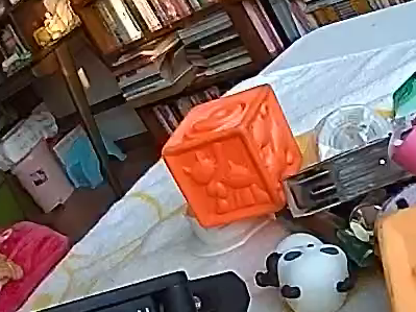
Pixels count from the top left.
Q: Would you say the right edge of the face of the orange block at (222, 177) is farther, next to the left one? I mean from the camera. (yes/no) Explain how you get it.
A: Normal (right, down, forward): [-0.42, 0.51, -0.75]
Result: no
